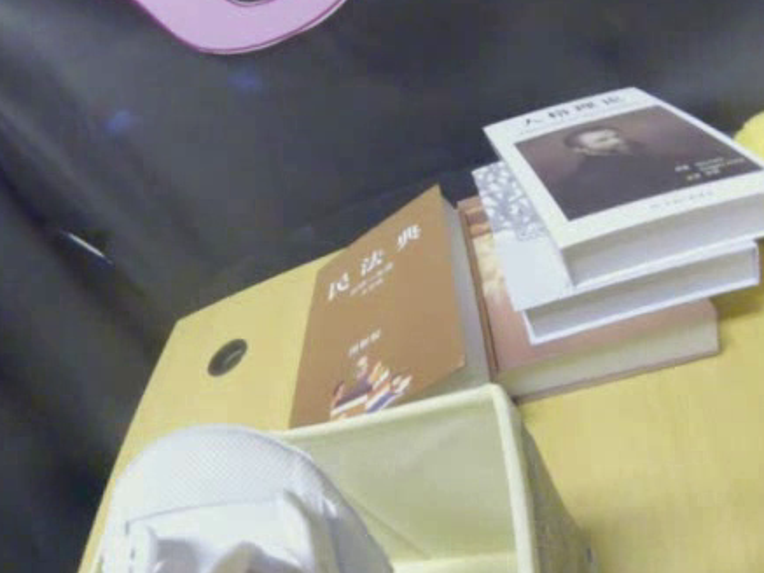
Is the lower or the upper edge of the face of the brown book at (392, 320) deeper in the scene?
Upper
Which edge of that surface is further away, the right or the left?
Left
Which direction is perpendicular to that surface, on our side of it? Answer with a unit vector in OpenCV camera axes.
x=-0.69, y=-0.60, z=-0.41
